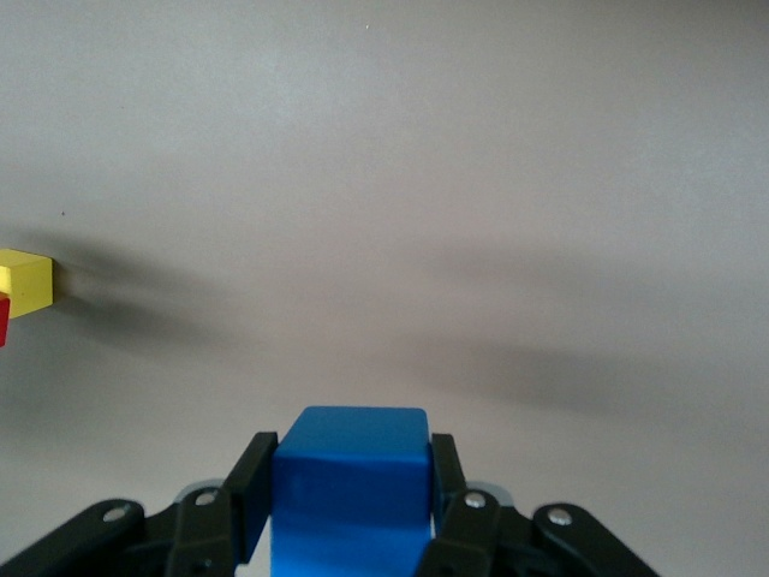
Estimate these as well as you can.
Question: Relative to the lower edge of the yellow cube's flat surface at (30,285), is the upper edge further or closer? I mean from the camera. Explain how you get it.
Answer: Normal (right, down, forward): [0.98, 0.18, -0.04]
Result: Closer.

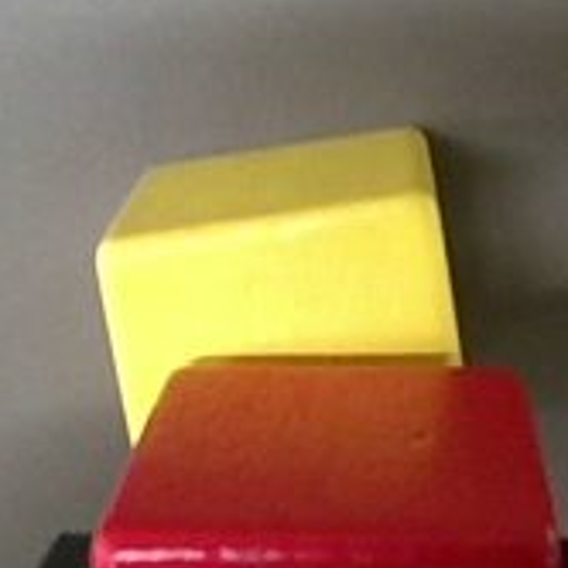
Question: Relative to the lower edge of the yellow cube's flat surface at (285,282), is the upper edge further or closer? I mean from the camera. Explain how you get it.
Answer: Normal (right, down, forward): [-0.07, 0.28, -0.96]
Result: Closer.

